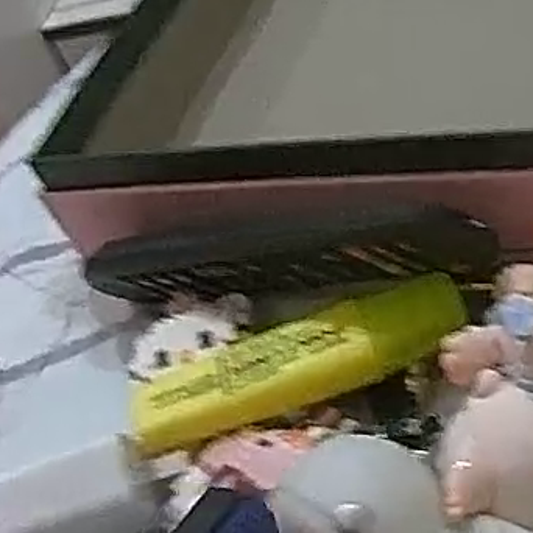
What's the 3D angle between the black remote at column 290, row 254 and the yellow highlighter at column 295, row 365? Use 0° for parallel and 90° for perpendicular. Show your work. Ends: left column 84, row 273; right column 498, row 235
Axis, right to left (right, down, forward): [-0.81, 0.07, 0.58]
Other ends: right column 466, row 300; left column 125, row 430
Other axis, left to right: [0.93, -0.34, -0.14]
Result: 31 degrees
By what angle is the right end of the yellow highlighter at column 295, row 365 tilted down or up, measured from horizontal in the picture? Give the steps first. Ends: right column 466, row 300; left column 125, row 430
Result: Up by 21 degrees
